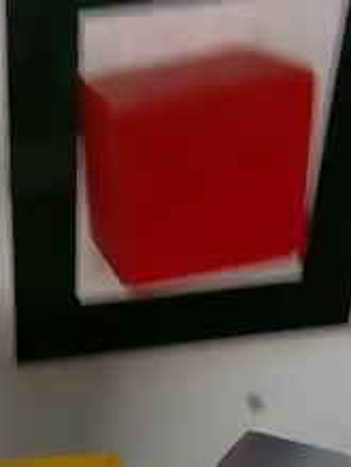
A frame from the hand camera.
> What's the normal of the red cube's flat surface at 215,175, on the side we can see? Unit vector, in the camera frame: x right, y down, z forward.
x=0.29, y=0.28, z=-0.91
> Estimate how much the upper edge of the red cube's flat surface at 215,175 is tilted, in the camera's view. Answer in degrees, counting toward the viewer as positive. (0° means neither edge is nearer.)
14
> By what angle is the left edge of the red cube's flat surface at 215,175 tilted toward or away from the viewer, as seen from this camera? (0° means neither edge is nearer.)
Toward the viewer by 20 degrees.
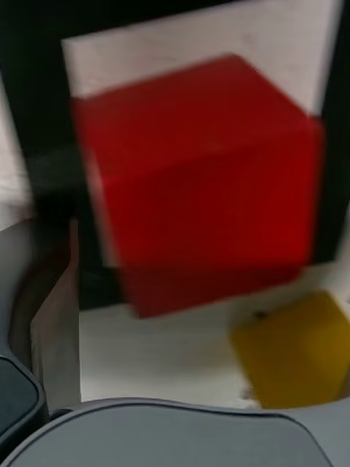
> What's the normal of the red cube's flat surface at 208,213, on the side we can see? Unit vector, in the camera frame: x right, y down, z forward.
x=0.23, y=0.56, z=-0.80
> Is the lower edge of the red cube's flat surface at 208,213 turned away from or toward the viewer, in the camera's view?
Away from the viewer.
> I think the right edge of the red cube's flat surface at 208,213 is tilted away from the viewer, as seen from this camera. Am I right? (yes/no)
Yes.
